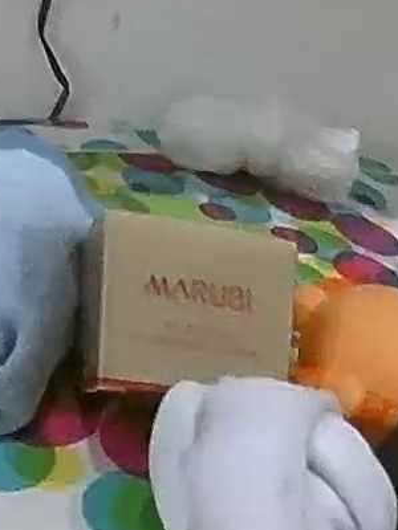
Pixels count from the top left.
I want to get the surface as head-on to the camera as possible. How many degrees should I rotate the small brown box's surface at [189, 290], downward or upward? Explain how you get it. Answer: Normal (right, down, forward): (0.28, -0.31, -0.91)
Result: turn it downward by 17 degrees
